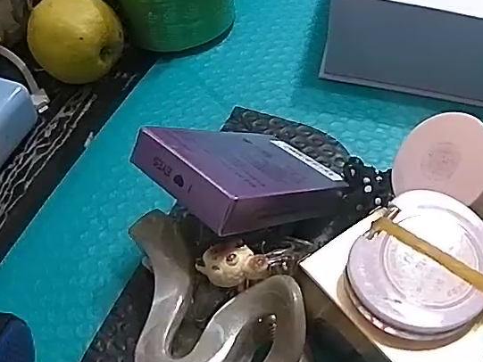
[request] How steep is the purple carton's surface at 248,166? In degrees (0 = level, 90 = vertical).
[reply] 37 degrees
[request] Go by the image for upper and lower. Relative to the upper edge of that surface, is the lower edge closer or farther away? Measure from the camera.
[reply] closer
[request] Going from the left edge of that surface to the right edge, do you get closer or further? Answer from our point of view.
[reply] further
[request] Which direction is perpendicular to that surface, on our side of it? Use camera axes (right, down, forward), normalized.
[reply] x=0.41, y=-0.84, z=-0.35
